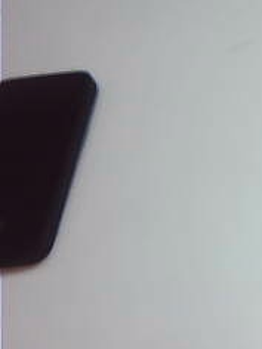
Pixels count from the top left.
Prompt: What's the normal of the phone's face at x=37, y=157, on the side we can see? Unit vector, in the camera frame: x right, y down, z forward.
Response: [-0.41, -0.57, -0.71]

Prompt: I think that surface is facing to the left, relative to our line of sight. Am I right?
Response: Yes.

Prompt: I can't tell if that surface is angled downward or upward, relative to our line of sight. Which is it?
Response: Upward.

